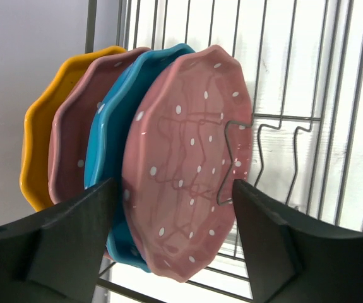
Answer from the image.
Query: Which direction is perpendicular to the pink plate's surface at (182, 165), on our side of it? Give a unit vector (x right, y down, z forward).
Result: x=0.85, y=0.12, z=-0.51
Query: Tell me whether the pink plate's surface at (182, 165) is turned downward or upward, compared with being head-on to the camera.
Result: down
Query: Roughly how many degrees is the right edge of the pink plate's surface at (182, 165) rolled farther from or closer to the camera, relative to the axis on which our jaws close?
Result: farther by 59°
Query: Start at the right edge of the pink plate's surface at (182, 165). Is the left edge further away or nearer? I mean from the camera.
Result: nearer
